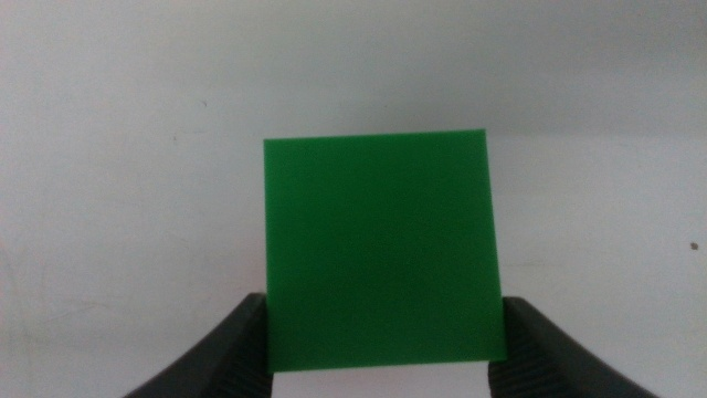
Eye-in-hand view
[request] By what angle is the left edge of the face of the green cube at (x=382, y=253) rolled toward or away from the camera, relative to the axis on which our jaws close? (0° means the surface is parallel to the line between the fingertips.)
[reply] 1° away
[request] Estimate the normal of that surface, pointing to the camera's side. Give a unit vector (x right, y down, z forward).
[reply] (-0.02, -0.16, -0.99)
